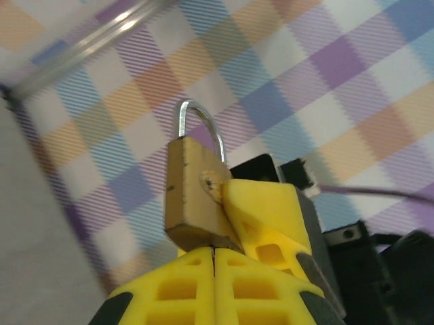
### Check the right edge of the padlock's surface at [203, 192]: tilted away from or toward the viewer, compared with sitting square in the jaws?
away from the viewer

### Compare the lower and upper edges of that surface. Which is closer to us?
the lower edge

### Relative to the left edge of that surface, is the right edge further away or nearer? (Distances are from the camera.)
further away

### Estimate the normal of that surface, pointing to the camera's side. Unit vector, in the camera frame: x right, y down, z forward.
[0.78, -0.43, -0.46]

